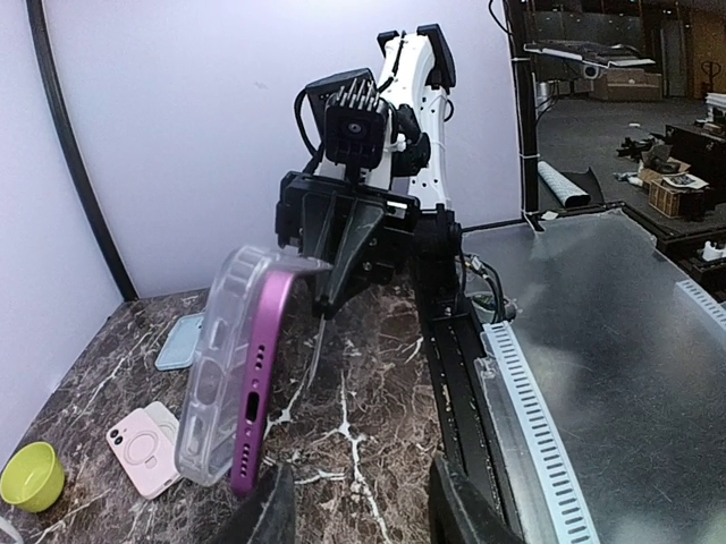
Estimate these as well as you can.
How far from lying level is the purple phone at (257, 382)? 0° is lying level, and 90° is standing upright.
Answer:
54°
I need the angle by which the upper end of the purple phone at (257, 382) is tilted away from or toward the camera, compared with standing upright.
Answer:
away from the camera by 16°
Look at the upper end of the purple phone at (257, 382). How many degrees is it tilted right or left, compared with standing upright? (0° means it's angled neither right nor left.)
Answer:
right by 34°
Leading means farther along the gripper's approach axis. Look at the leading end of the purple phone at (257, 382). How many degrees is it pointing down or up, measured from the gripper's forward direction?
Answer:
up by 67°
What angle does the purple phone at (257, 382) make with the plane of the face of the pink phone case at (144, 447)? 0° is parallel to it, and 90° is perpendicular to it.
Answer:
52°
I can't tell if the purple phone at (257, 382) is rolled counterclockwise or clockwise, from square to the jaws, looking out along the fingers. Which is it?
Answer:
clockwise
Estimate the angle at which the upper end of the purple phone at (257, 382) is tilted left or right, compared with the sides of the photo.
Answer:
right by 9°
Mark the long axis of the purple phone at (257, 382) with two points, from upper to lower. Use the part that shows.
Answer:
(277, 269) and (242, 496)
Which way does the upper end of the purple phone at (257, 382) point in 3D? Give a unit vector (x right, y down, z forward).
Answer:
(0.20, -0.98, -0.01)
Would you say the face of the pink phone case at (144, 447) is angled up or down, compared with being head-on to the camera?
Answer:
up
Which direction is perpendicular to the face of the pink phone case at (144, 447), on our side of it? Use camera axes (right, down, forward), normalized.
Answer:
(-0.17, -0.83, -0.52)
